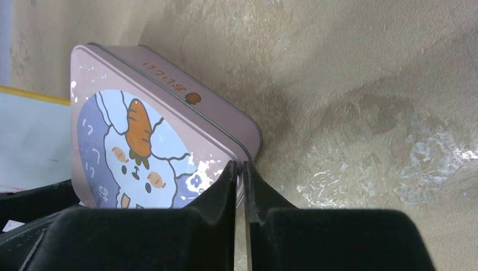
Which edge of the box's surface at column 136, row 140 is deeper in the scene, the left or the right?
Left

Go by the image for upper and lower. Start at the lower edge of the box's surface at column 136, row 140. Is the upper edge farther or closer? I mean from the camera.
Closer

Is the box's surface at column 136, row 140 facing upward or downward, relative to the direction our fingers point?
Up

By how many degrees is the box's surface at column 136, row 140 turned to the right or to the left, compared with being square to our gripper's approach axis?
Left by 33°

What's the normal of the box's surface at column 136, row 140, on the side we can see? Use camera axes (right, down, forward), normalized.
(-0.51, 0.29, -0.81)

